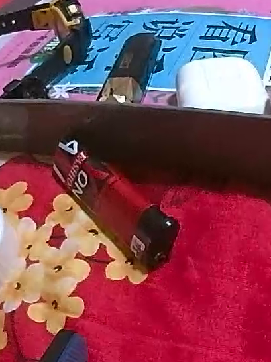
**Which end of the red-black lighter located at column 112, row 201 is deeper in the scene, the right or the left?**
left

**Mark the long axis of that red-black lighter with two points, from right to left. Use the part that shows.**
column 170, row 256 and column 56, row 145

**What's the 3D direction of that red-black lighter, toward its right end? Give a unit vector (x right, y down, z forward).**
(0.61, 0.53, -0.59)

